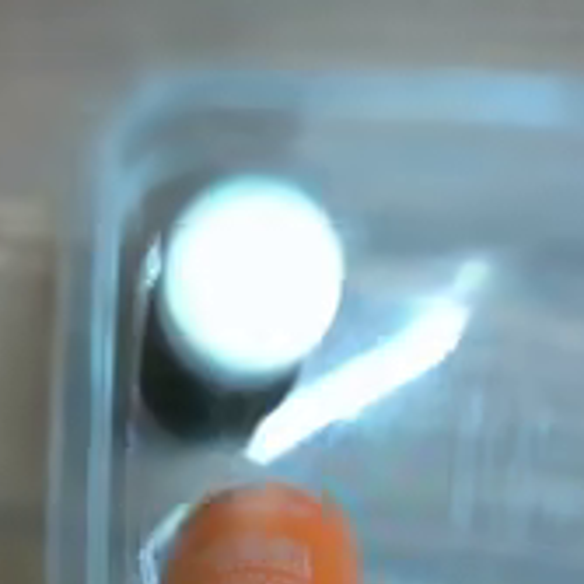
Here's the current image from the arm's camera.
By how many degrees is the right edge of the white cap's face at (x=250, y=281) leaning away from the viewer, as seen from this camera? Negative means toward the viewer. 4
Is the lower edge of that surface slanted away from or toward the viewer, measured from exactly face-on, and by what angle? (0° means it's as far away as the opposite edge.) 1 degree toward.
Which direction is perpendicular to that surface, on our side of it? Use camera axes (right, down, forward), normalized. x=0.11, y=0.00, z=-0.99
